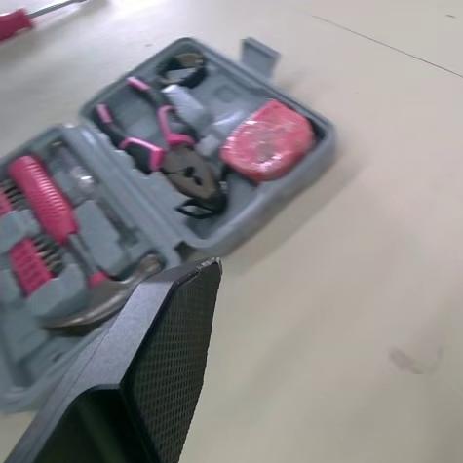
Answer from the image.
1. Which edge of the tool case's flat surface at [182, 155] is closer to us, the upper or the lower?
Lower
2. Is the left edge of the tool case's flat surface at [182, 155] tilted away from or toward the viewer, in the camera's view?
Away
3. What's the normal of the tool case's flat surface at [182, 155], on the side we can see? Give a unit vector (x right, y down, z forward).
(-0.38, -0.51, -0.77)
